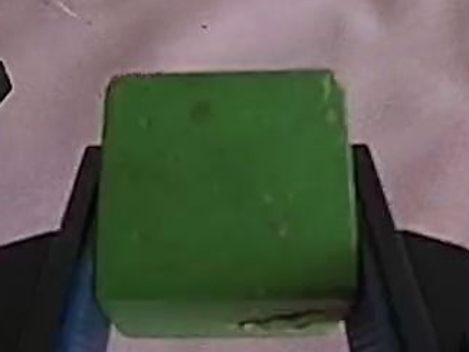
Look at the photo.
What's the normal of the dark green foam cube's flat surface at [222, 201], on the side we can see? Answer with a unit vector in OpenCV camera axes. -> x=0.00, y=-0.33, z=-0.94
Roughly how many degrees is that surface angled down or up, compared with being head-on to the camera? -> Up by 18 deg.
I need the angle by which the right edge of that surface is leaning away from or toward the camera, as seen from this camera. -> Toward by 1 deg.
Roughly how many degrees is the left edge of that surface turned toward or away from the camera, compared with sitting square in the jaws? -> Away by 1 deg.
